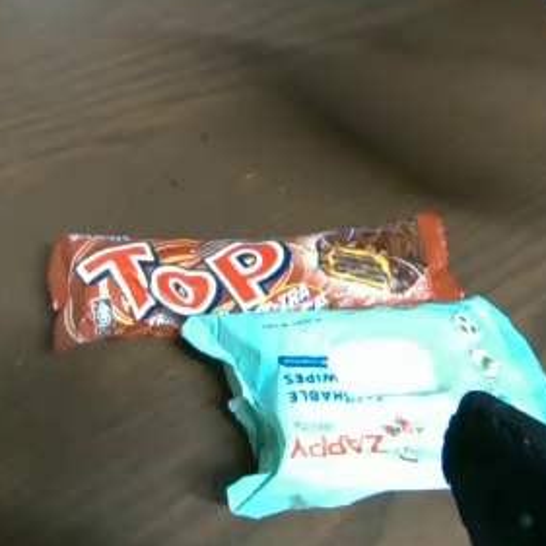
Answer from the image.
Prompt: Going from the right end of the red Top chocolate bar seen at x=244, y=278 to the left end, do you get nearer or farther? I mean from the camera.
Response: Nearer

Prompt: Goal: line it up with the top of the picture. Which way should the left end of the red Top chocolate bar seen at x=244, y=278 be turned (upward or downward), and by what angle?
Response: Turn it 5° upward

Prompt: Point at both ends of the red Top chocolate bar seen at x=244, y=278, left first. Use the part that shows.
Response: x=49, y=295 and x=456, y=258

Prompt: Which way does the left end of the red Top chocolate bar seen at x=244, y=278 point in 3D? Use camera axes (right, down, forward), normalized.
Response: [-0.97, 0.10, -0.23]

